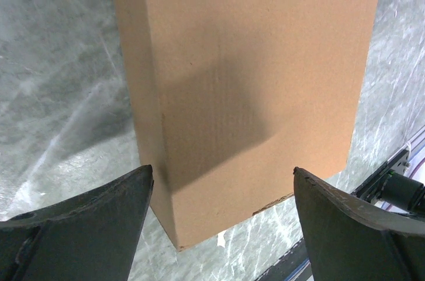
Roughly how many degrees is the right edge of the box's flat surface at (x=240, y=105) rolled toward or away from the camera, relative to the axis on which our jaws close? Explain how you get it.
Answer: Normal (right, down, forward): x=0.50, y=0.34, z=-0.79
Line between the fingertips: x=1.00, y=0.01, z=-0.08
Result: Away by 35 degrees
